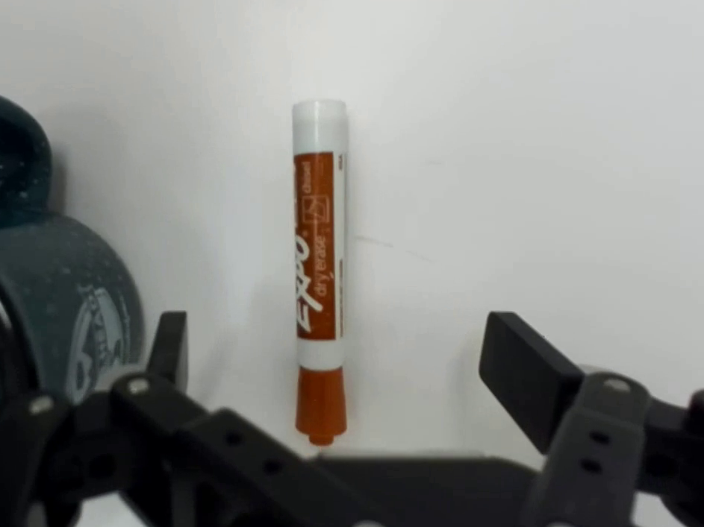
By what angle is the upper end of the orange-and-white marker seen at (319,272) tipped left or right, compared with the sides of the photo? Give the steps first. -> Ends: upper (317,100); lower (322,445)
Result: left by 1 degree
